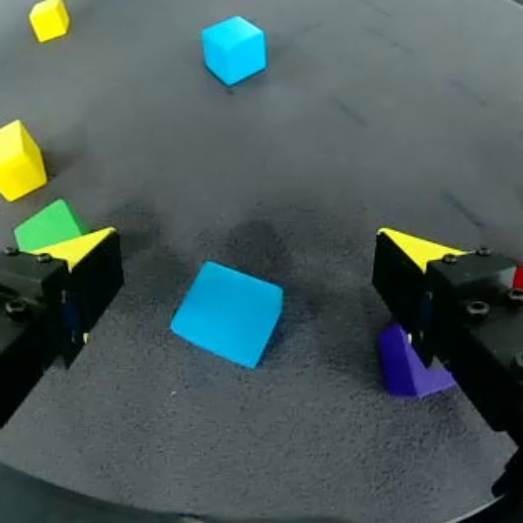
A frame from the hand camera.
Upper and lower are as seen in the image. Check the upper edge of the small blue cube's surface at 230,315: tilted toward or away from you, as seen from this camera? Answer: away
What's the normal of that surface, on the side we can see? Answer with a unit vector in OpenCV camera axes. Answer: x=-0.03, y=-0.35, z=-0.94
